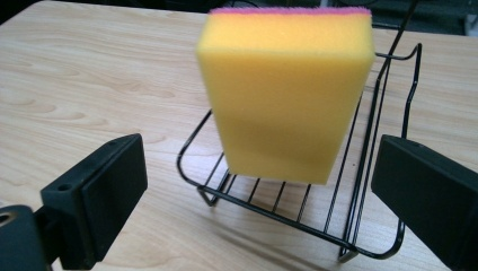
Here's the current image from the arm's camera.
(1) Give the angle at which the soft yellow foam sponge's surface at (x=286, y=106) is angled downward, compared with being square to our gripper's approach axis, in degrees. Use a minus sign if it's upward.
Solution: 35
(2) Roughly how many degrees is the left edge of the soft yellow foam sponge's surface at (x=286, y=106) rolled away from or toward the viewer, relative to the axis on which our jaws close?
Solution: away by 11 degrees
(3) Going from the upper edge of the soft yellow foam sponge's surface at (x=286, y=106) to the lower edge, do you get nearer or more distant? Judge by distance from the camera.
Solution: more distant
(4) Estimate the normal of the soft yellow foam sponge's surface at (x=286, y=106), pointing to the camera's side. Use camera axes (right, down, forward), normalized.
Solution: x=-0.18, y=0.78, z=-0.59
